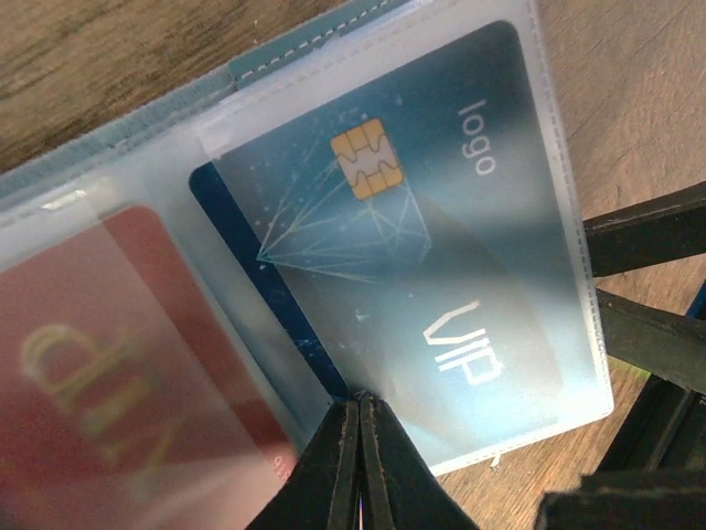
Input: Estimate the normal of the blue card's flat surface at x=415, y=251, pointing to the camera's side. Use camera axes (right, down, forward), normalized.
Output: [0.10, 0.47, -0.88]
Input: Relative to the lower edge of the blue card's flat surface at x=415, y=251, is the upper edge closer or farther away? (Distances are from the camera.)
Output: Closer.
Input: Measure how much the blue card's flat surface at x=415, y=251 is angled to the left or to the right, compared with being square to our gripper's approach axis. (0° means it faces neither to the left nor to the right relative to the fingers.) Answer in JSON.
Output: {"direction": "right", "degrees": 6}
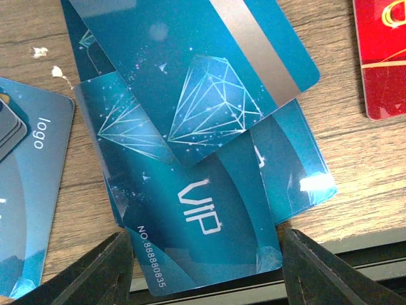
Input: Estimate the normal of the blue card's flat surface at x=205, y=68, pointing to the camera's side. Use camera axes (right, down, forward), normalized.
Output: [-0.03, 0.12, -0.99]
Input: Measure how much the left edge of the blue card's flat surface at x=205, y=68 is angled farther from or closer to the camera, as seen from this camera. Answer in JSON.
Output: {"direction": "farther", "degrees": 1}
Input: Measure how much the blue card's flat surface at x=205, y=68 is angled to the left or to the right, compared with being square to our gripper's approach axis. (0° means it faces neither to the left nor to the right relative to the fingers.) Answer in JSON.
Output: {"direction": "left", "degrees": 1}
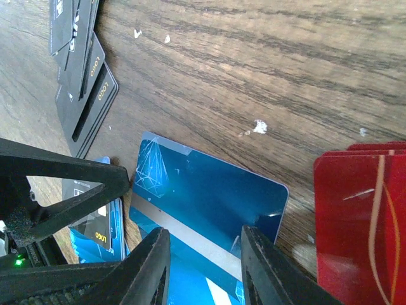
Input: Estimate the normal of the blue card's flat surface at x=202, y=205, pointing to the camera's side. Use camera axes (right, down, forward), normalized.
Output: [-0.64, 0.01, -0.77]
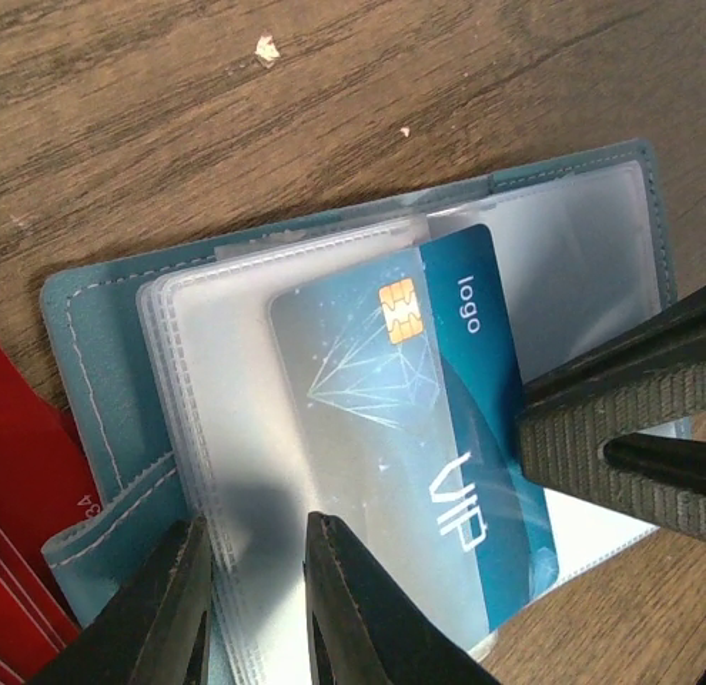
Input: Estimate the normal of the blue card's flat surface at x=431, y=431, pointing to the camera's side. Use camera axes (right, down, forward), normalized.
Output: [0.55, 0.03, -0.83]
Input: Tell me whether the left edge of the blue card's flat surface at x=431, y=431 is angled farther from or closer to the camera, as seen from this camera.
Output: Closer.
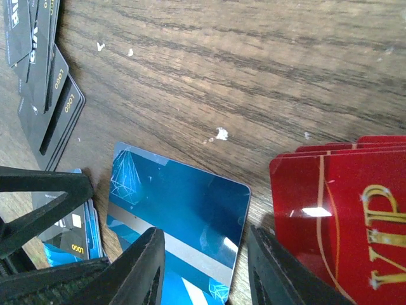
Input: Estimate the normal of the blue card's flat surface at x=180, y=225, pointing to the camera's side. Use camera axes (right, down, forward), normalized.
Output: [-0.56, 0.06, -0.83]
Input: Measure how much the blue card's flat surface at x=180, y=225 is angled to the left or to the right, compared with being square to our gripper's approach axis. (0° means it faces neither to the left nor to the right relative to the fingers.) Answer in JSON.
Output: {"direction": "left", "degrees": 35}
